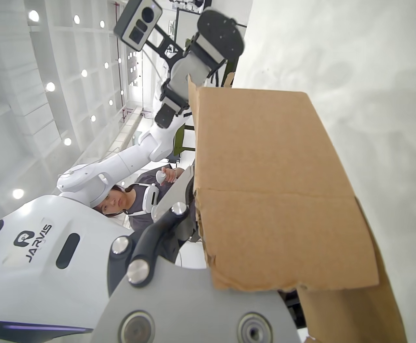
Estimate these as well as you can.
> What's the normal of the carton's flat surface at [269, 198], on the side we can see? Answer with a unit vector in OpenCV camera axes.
(0.09, -0.46, -0.88)
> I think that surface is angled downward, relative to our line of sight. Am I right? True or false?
False
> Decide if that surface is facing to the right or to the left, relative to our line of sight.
Right
